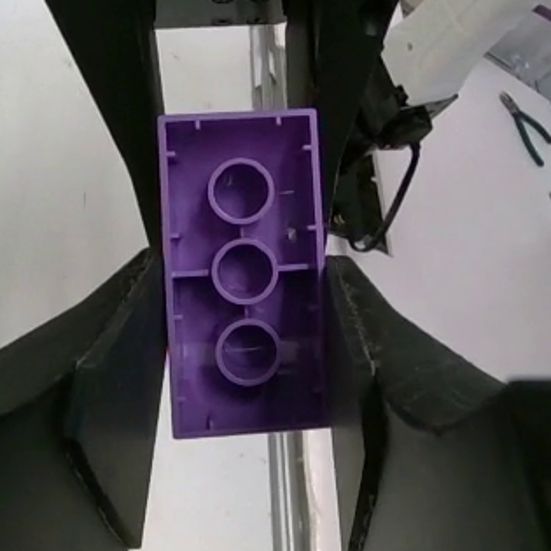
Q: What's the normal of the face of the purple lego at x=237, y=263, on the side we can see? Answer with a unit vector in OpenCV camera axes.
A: [0.11, 0.05, -0.99]
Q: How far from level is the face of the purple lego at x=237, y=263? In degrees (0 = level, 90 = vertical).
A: 41 degrees
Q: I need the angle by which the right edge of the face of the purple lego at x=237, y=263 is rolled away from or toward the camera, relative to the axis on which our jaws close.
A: away by 6 degrees
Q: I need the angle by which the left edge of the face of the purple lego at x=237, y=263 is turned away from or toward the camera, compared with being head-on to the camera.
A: toward by 3 degrees
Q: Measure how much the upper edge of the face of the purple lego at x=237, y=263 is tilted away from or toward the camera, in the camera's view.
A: toward by 2 degrees
